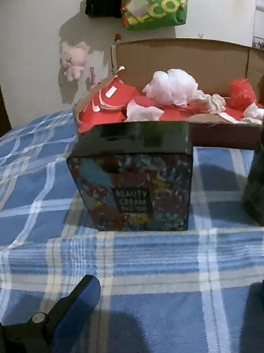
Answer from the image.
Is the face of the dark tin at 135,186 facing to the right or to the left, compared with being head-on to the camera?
To the left.
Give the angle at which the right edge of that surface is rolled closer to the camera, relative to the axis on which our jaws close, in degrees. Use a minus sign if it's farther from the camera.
2
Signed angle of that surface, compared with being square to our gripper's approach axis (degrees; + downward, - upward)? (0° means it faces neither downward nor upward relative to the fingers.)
35
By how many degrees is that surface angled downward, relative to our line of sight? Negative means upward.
42
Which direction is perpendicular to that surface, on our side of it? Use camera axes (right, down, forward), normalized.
[-0.20, 0.61, -0.76]
